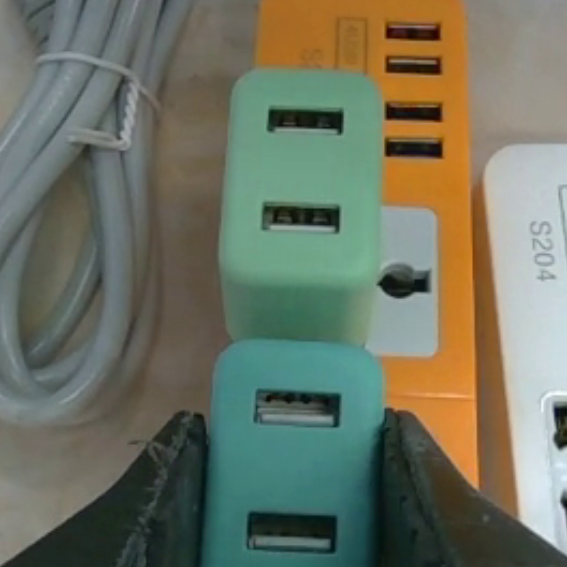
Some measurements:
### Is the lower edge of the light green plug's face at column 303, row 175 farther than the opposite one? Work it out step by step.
Normal (right, down, forward): (0.03, -0.38, -0.93)
Result: nope

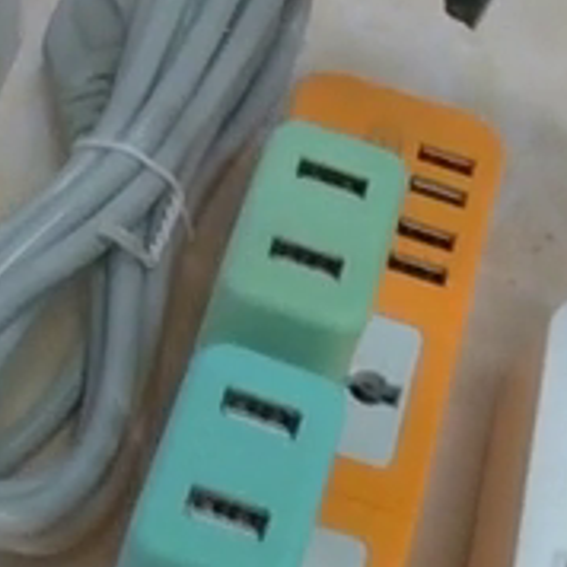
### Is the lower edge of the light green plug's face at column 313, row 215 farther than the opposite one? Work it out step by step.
Normal (right, down, forward): (0.20, -0.54, -0.82)
Result: nope

